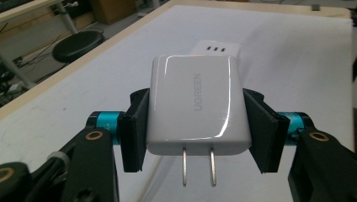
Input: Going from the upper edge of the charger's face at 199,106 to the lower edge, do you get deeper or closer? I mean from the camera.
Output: closer
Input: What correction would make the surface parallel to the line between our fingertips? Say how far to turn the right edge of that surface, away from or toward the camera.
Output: turn it away from the camera by 2 degrees
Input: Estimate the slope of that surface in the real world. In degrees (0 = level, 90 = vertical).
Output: 16 degrees
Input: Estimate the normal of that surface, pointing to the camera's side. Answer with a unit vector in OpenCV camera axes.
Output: (-0.04, -0.50, -0.87)
